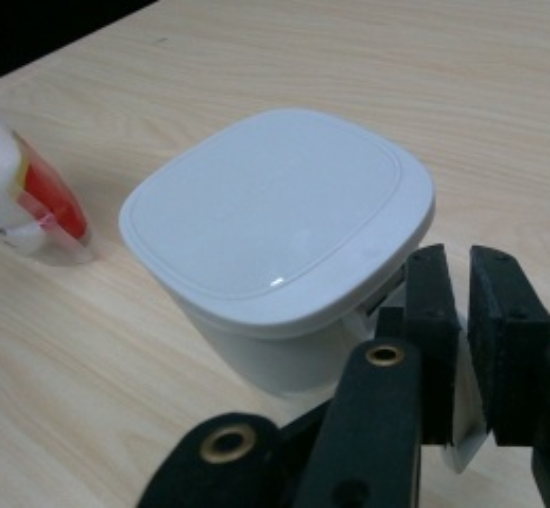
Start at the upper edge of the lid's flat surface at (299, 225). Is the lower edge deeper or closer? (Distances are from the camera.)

Closer.

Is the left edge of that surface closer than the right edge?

No.

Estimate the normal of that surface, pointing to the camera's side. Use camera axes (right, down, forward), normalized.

(-0.28, -0.64, -0.72)

